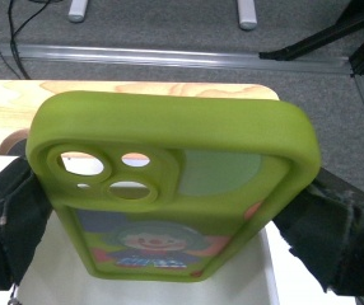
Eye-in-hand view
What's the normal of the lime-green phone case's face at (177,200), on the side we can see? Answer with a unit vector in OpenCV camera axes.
[0.04, 0.79, -0.62]
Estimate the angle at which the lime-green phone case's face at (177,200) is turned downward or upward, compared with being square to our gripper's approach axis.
Downward by 35°
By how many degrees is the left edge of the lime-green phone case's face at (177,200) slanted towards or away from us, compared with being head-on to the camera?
Towards us by 3°
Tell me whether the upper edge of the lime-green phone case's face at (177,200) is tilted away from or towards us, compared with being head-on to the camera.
Towards us
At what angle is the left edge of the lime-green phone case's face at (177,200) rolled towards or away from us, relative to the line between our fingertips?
Away from us by 4°
